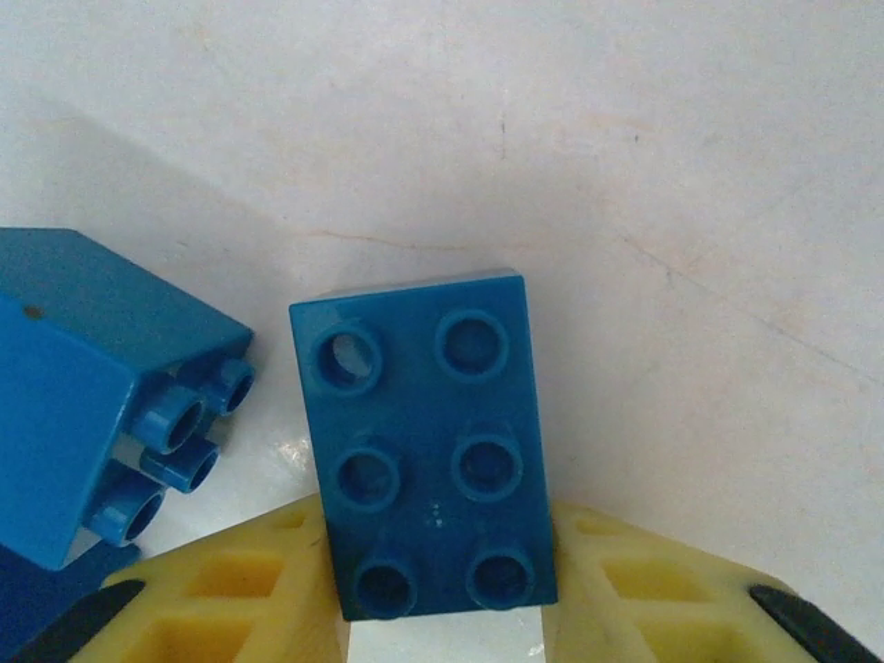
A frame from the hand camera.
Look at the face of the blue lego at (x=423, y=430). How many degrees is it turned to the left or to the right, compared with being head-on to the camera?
5° left
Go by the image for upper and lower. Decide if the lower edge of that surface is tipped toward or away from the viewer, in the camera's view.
Away
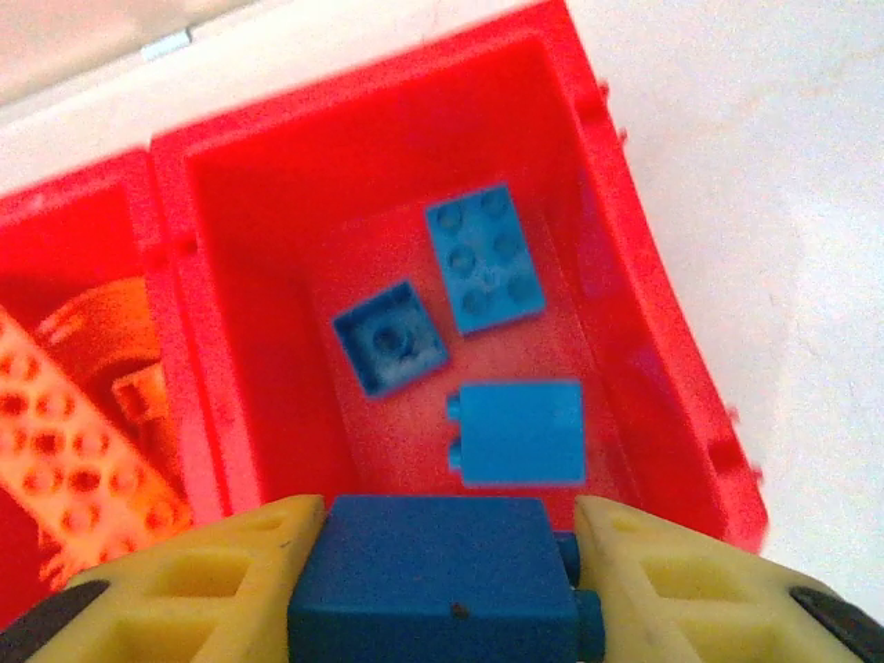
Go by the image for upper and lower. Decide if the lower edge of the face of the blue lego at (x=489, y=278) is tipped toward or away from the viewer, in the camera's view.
Toward
